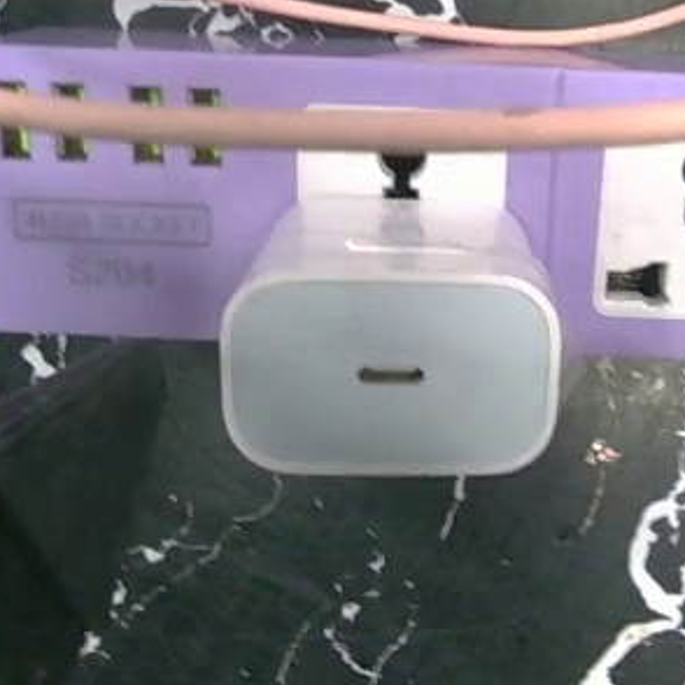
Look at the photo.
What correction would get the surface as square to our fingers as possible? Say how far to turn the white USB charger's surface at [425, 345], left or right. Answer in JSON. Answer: {"turn": "left", "degrees": 2}
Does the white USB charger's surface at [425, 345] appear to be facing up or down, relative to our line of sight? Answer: down
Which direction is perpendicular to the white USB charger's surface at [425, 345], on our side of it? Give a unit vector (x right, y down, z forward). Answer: x=-0.09, y=0.33, z=-0.94
